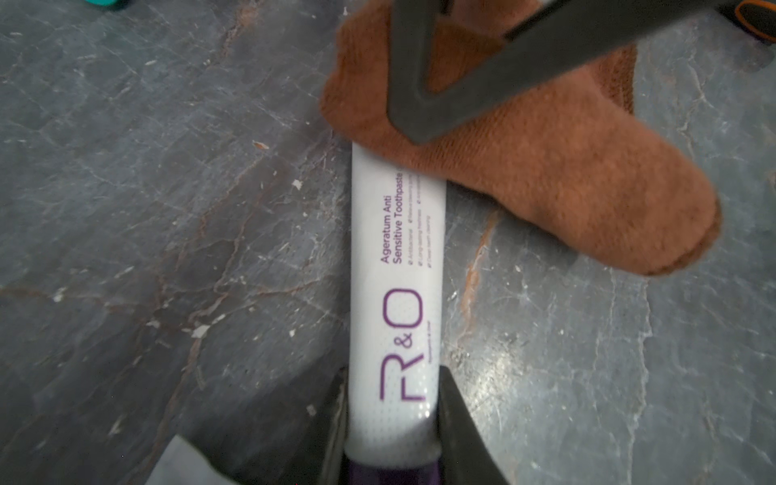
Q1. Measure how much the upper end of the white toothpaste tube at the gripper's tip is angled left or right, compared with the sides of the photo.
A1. 3° right

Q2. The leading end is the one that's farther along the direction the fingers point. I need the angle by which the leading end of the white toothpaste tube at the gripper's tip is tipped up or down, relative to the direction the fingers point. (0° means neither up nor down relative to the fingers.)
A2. 42° up

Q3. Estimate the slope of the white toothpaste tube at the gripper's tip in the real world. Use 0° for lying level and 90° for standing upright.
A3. 1°

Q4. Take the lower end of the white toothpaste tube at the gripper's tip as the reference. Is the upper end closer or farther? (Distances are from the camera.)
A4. farther

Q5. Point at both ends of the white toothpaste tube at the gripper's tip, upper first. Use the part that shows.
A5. <404, 144> and <390, 469>

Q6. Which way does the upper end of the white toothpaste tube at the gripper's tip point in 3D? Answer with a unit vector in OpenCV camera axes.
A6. (0.06, -0.94, 0.35)

